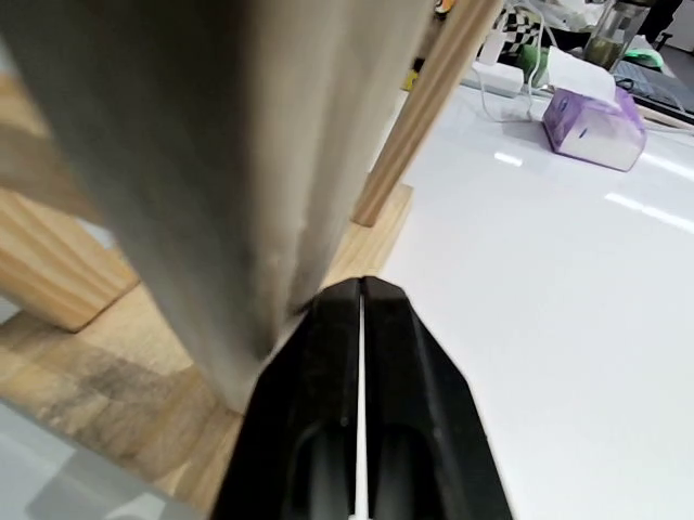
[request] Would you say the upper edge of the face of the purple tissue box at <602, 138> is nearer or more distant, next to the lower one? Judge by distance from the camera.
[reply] nearer
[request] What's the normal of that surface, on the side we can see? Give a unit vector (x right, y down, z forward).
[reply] (-0.26, 0.57, -0.78)
